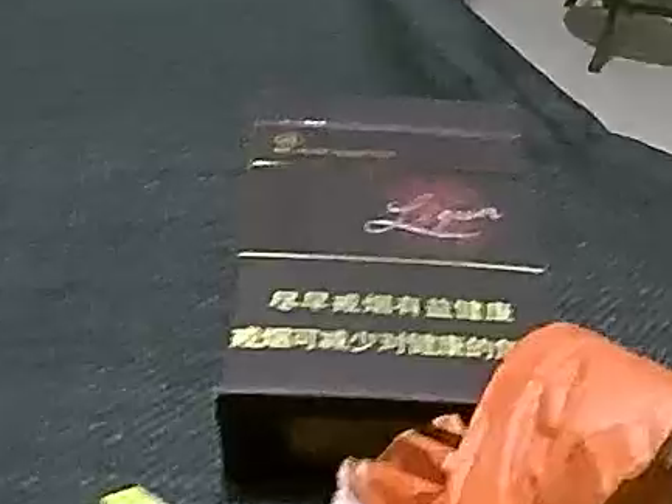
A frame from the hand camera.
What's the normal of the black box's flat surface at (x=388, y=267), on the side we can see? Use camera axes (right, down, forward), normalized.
x=0.01, y=-0.77, z=-0.64

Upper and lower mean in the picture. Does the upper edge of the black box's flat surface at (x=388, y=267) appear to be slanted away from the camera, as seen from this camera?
yes

